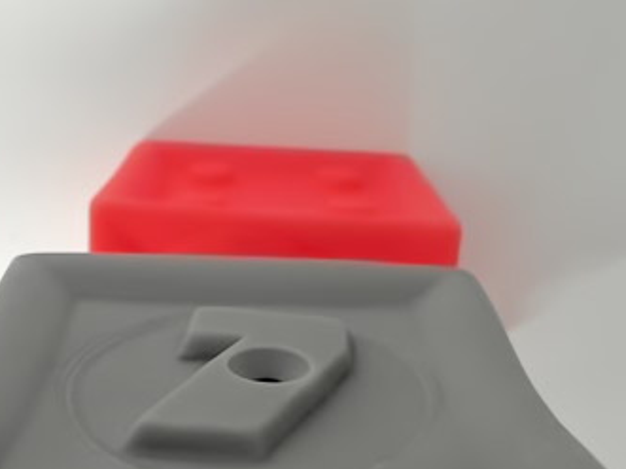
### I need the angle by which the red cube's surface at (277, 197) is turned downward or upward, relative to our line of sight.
76° upward.

